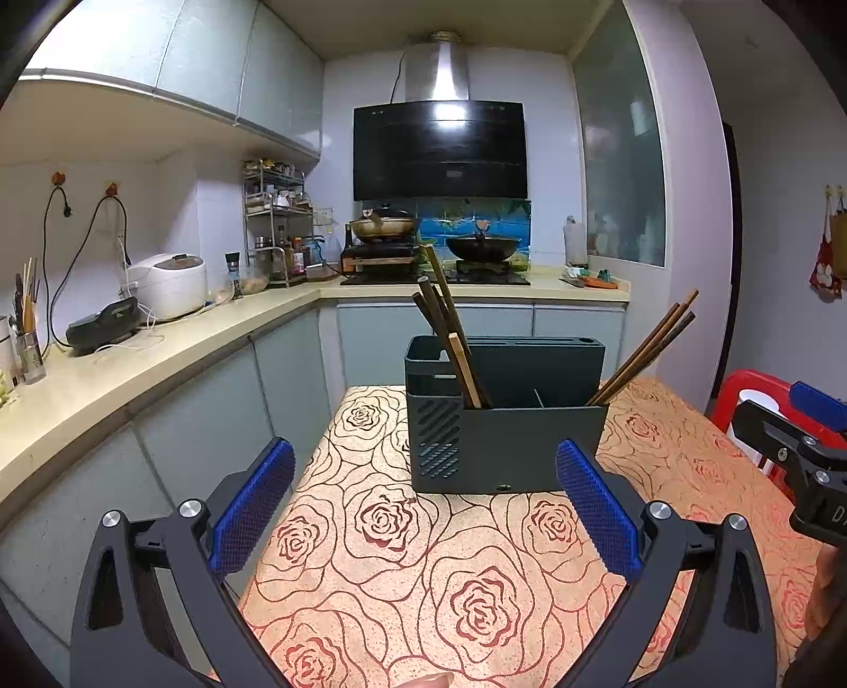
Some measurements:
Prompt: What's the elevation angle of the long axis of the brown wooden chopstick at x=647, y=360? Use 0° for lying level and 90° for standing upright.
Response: 54 degrees.

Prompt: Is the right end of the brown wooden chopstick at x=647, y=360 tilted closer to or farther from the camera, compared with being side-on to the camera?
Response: Closer.

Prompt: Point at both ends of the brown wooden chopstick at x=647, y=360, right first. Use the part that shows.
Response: x=692, y=312 and x=597, y=404

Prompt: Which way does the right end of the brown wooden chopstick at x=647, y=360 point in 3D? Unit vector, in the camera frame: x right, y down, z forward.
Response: (0.40, -0.66, -0.63)

